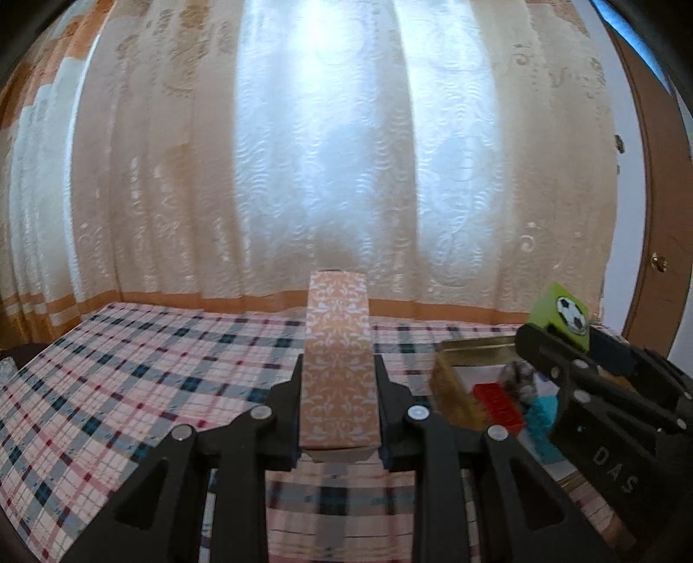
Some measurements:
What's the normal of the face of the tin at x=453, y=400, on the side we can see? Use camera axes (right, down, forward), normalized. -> [-1.00, 0.00, -0.05]
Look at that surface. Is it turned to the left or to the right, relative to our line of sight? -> left
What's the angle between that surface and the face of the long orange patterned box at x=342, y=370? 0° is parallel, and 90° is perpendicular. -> 89°
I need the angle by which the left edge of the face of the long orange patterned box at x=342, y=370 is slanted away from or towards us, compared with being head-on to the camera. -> towards by 3°
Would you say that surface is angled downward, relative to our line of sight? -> no
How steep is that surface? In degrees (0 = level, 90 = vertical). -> 27°
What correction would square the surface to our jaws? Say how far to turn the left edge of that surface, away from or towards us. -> turn it away from us by 1°
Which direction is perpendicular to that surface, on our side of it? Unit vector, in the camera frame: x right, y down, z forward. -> [0.05, -0.70, -0.72]
